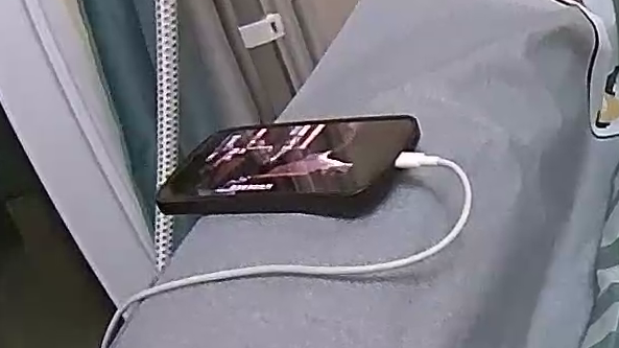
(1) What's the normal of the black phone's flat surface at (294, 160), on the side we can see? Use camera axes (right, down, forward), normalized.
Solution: [-0.34, -0.81, -0.48]
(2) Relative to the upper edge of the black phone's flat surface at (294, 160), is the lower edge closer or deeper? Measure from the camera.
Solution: Closer.
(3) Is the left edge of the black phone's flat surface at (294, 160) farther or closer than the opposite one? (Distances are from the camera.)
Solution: Farther.
